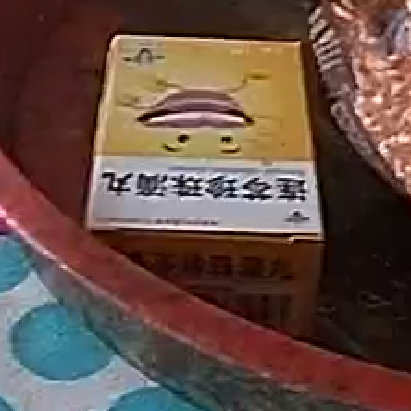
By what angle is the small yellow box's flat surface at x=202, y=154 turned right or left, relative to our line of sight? 4° right
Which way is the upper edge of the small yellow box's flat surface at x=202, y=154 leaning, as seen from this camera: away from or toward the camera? away
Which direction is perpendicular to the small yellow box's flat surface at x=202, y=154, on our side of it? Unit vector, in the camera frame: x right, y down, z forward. (0.03, -0.79, -0.61)
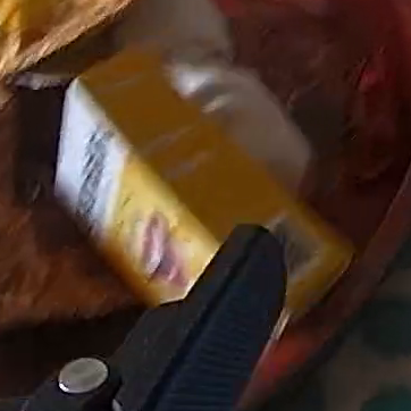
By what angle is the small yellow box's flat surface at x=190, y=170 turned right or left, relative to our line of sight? 16° right
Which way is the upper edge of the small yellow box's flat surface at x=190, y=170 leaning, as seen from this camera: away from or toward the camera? away
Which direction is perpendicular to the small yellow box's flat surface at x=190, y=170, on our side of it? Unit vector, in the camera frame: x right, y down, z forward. (0.23, -0.54, -0.81)
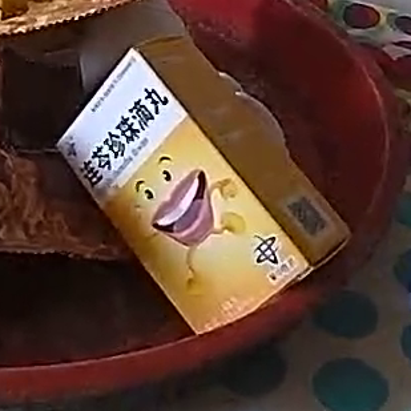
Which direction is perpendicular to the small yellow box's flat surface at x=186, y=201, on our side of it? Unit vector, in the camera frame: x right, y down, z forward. (-0.57, 0.24, -0.79)
